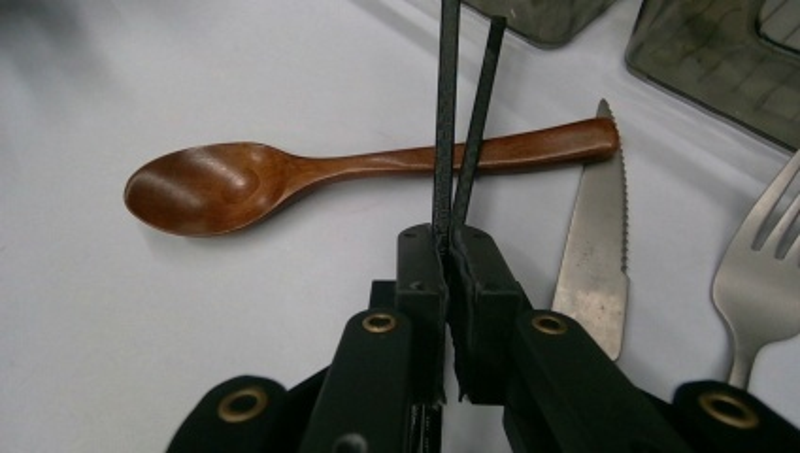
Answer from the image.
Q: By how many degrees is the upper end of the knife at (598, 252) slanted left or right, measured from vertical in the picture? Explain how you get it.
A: Ends: upper (604, 150); lower (591, 356)
Result: 4 degrees right
